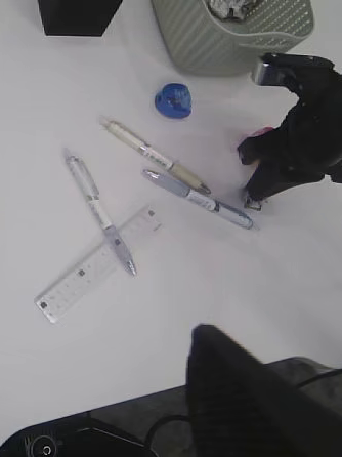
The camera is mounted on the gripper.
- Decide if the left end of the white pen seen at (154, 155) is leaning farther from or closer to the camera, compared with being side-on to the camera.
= closer to the camera
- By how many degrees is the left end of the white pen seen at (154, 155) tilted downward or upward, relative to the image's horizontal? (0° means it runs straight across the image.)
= upward by 34°
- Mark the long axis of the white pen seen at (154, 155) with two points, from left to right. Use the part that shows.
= (100, 118) and (210, 192)
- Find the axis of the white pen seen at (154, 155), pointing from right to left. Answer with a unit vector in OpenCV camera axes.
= x=-0.80, y=-0.54, z=-0.28
